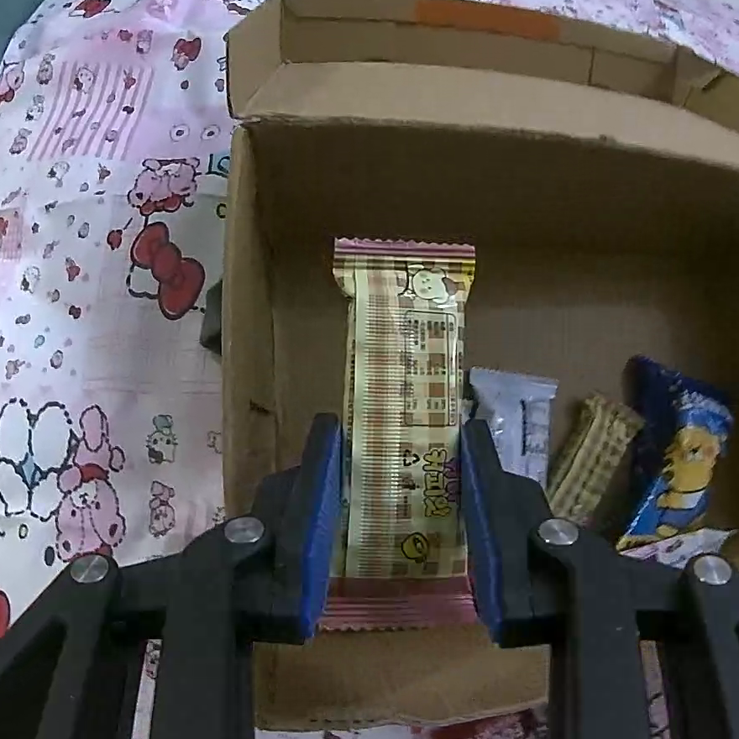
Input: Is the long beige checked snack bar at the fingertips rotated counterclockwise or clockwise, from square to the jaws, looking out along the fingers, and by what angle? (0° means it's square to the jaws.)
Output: 4 degrees clockwise
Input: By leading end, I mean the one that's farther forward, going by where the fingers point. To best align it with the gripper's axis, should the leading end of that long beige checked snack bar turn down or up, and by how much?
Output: turn it 54 degrees down
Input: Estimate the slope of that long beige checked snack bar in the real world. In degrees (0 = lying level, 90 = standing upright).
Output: 9 degrees
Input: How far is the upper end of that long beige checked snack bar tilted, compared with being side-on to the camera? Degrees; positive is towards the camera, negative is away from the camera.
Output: -10
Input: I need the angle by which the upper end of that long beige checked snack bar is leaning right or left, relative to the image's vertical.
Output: 3 degrees right
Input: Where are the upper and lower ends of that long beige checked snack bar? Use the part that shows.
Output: [412, 240] and [393, 582]
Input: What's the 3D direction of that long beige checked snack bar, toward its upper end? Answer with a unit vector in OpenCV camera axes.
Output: [0.07, -0.97, 0.23]
